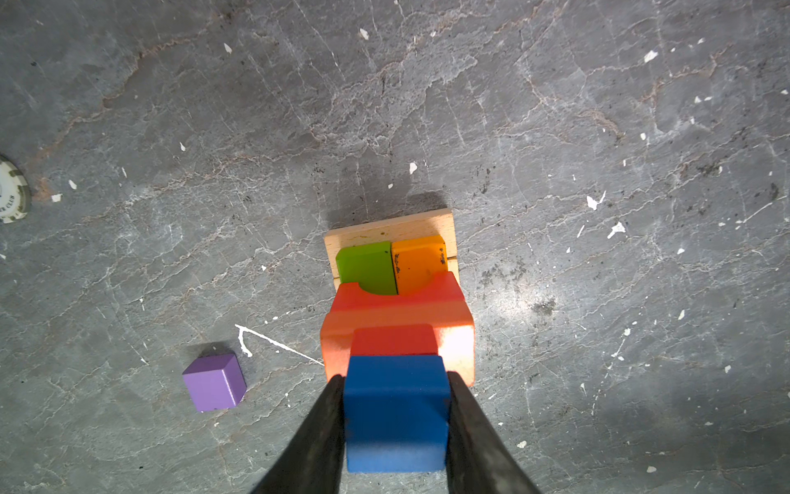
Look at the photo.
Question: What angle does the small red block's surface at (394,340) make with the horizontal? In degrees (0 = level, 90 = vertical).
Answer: 90°

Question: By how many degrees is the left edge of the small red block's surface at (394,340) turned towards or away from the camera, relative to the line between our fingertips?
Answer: Away by 2°

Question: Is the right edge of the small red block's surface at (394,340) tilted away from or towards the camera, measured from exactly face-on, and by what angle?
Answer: Towards by 4°

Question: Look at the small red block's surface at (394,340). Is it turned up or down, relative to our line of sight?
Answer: Up

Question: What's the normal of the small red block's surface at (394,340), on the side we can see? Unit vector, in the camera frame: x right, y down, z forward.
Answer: (-0.04, -0.95, -0.32)

